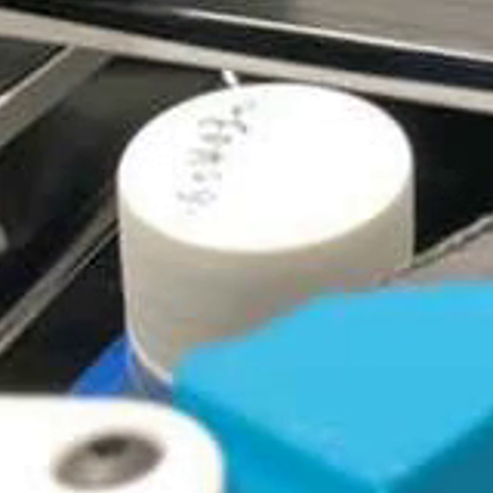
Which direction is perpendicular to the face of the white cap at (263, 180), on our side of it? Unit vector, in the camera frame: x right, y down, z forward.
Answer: [-0.04, -0.76, -0.65]
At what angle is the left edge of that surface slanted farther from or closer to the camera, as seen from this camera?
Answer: Farther by 3°
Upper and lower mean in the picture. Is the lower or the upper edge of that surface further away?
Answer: Upper
